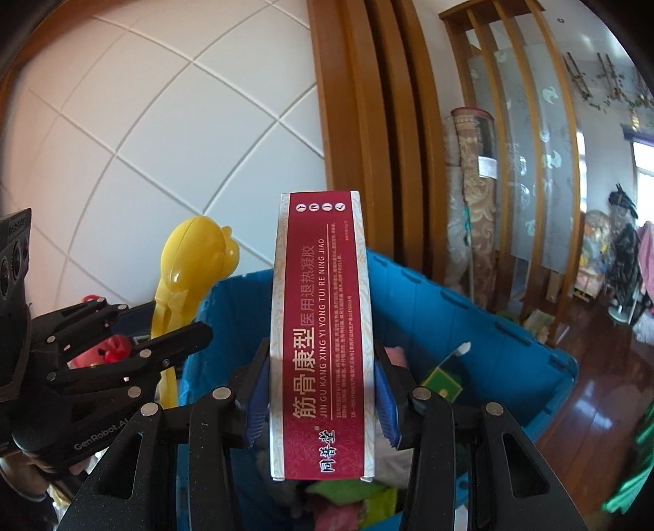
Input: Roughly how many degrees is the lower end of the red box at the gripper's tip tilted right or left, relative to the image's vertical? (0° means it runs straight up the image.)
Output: right by 1°
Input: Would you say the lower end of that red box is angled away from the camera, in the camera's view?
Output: no
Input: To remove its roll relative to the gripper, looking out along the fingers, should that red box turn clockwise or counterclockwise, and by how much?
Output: turn it clockwise by 1°
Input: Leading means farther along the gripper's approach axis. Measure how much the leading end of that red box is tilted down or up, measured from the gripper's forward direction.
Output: up by 51°
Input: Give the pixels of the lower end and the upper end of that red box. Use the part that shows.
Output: [322, 482] and [318, 191]
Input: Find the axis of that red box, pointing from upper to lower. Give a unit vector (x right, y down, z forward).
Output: [0.02, 0.89, -0.46]
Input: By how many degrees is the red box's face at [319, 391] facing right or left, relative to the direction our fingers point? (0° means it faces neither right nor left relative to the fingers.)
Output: left by 2°
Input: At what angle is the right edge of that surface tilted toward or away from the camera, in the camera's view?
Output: toward by 1°
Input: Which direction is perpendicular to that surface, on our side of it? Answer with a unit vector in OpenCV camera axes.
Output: [0.00, -0.48, -0.88]
